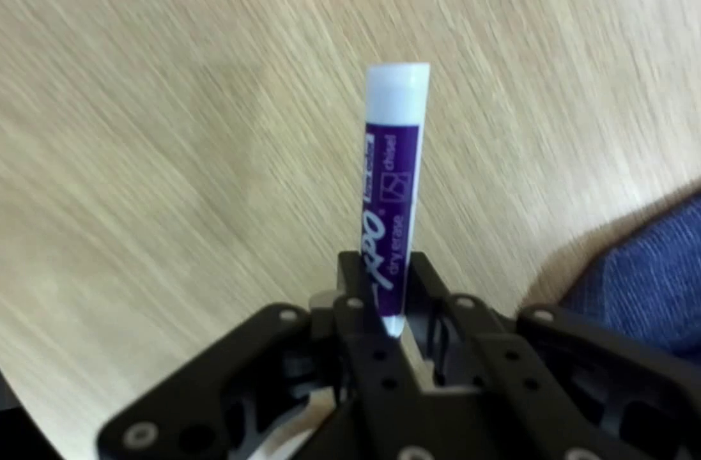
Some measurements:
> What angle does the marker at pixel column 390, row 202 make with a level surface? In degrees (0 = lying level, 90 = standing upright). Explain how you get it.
Ends: upper column 397, row 63; lower column 383, row 335
Axis, lower to upper (right, down, forward): (0.01, -0.92, -0.40)
Up: (0.18, 0.41, -0.90)
Result: 1°.
